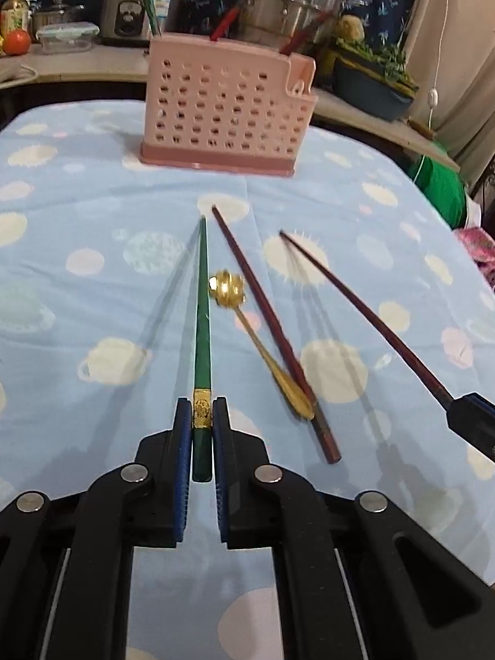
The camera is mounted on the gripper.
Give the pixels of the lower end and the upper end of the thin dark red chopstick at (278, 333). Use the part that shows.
(337, 462) and (212, 207)
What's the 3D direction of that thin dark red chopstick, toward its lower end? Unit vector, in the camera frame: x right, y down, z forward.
[0.37, 0.81, -0.46]
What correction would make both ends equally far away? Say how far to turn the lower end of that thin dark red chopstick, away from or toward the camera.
Turn it 30 degrees away from the camera.
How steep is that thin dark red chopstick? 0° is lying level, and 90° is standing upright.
0 degrees.
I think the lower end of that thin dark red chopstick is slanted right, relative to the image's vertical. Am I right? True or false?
True.
